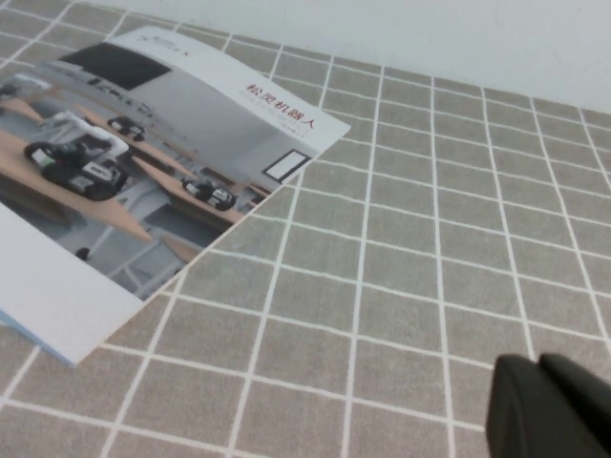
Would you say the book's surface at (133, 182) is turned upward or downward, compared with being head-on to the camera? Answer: up
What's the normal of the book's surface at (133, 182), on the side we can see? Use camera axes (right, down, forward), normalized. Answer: (0.22, -0.73, -0.65)
